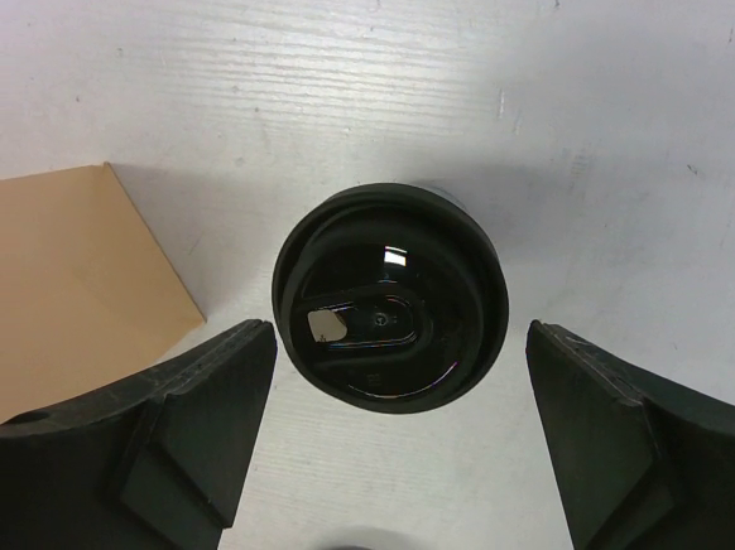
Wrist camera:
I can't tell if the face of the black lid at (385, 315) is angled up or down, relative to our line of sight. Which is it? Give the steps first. Normal (right, down, forward): [-0.18, 0.35, -0.92]
Result: Down.
